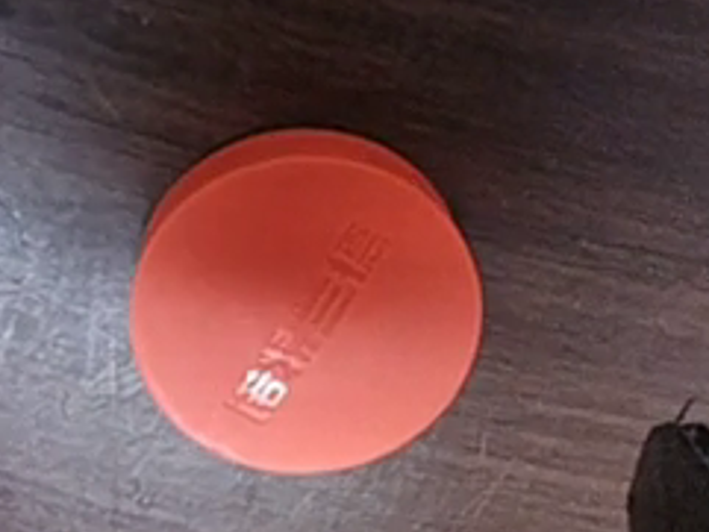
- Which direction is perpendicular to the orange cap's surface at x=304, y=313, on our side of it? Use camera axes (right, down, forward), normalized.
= x=0.08, y=0.33, z=-0.94
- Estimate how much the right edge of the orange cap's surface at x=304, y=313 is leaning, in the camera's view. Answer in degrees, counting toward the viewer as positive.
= -2
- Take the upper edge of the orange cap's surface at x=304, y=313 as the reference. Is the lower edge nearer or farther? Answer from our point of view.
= Farther.
